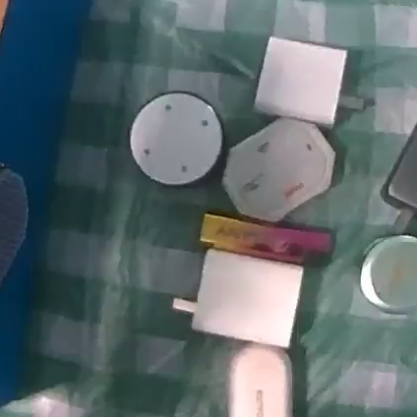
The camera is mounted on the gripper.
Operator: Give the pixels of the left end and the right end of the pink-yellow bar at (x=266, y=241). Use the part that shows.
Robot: (x=201, y=230) and (x=332, y=249)
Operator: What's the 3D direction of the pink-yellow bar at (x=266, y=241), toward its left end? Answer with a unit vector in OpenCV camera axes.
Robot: (-0.97, -0.16, 0.16)
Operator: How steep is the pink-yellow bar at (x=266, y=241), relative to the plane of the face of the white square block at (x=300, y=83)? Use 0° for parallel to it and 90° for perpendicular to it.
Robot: 0°
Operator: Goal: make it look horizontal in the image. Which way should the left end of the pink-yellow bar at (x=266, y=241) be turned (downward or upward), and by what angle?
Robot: turn it down by 8°
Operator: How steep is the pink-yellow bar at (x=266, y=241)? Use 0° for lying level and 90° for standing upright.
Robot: 1°
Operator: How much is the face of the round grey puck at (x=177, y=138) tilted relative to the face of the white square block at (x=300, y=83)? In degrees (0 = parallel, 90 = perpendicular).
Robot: 1°
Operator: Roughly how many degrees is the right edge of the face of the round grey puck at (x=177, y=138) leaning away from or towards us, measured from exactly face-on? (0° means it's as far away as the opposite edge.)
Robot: towards by 12°
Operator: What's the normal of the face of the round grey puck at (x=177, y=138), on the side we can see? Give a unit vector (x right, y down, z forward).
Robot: (-0.16, -0.07, -0.98)
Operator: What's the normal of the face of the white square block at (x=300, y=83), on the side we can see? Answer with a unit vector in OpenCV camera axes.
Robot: (-0.16, -0.05, -0.99)
